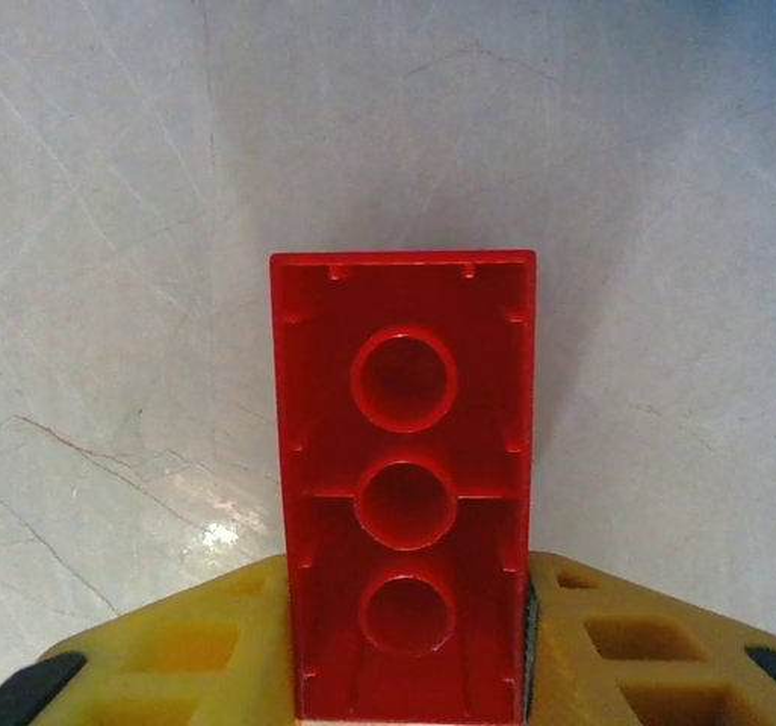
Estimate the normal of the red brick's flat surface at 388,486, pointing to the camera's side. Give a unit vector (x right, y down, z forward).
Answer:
x=-0.10, y=0.09, z=-0.99
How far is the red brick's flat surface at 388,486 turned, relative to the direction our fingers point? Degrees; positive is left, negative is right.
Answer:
4
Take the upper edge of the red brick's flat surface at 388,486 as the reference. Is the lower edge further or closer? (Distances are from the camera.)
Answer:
further
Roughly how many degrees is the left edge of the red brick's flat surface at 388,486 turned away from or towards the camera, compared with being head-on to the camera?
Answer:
6° away
